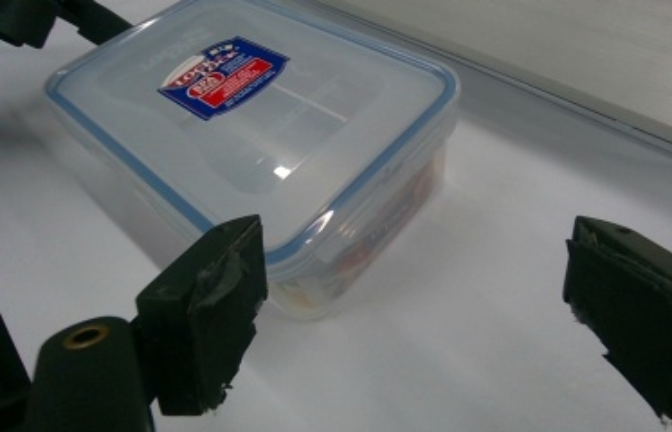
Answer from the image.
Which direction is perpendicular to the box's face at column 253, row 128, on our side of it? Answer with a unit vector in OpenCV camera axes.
(-0.19, -0.53, -0.83)
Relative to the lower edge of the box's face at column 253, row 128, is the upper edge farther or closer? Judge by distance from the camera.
Farther
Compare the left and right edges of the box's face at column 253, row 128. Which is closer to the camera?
The right edge
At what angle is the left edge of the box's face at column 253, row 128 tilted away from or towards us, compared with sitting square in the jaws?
6° away from us
